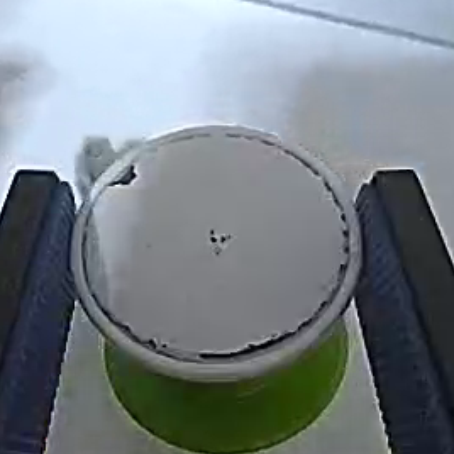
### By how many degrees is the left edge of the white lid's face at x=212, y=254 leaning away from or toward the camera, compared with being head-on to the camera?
Away by 7 degrees.

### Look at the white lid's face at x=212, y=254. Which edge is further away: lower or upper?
Upper.

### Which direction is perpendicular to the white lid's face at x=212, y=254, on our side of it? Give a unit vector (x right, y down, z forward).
[-0.09, -0.48, -0.88]

